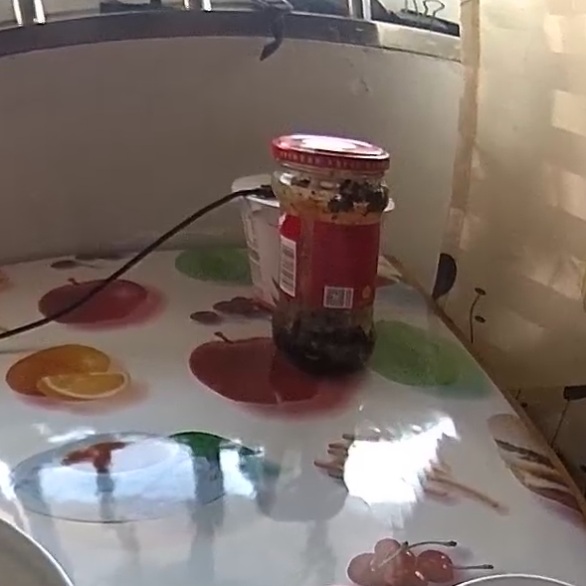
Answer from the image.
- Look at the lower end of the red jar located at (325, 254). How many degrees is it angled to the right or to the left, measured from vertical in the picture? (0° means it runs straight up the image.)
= 1 deg to the left
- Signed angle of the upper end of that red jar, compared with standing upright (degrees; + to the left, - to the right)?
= 1
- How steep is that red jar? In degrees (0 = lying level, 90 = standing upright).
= 88 deg
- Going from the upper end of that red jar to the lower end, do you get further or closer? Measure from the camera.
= further
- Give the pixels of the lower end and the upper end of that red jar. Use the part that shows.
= (319, 374) and (324, 135)
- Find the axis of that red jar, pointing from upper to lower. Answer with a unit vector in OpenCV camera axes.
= (-0.04, 0.93, 0.37)
